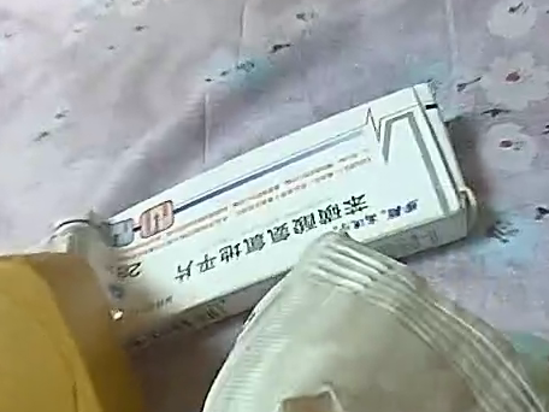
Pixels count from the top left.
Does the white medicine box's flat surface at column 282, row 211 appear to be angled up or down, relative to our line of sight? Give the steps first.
Normal (right, down, forward): (-0.39, -0.60, -0.70)
Result: Up.

